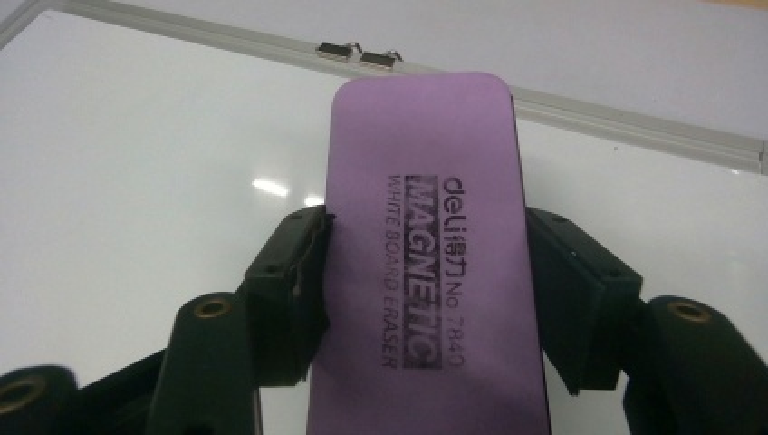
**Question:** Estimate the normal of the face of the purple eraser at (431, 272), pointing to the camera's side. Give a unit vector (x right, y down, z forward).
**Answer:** [-0.12, -0.29, -0.95]

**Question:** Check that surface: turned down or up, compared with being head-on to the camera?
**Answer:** up

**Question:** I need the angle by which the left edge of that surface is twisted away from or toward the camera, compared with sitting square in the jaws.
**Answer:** 8° away

